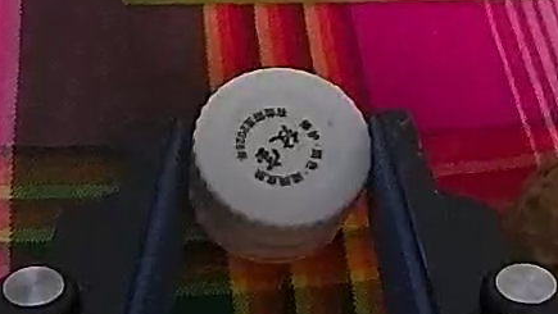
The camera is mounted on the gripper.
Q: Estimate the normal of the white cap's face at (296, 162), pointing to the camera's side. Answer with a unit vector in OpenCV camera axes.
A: x=0.09, y=-0.40, z=-0.91
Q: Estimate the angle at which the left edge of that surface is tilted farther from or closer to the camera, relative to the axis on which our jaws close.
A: Closer by 4 deg
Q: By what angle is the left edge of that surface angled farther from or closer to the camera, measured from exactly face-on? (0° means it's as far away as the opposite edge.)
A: Closer by 7 deg
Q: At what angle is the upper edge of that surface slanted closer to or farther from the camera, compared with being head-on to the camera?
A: Farther by 23 deg
